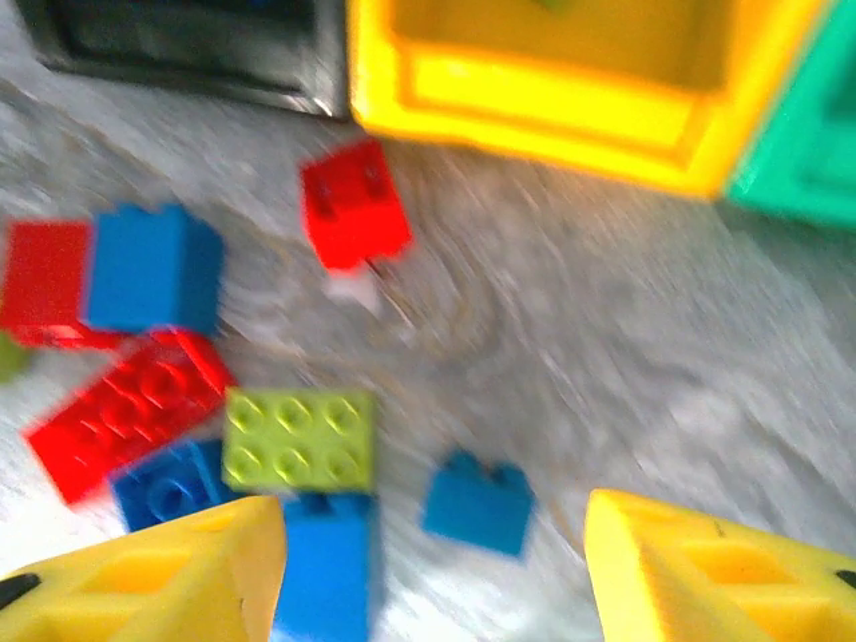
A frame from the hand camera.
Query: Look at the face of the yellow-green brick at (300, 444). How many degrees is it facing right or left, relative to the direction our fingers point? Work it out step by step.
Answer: Normal (right, down, forward): x=-0.04, y=-0.18, z=-0.98
Fingers: x=0.00, y=-0.43, z=0.91
Result: 2° left
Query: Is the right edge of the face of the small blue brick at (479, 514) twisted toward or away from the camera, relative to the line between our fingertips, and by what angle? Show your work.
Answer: Normal (right, down, forward): x=-0.04, y=-0.15, z=-0.99
Line between the fingertips: x=1.00, y=-0.02, z=-0.01
Result: 2° toward the camera
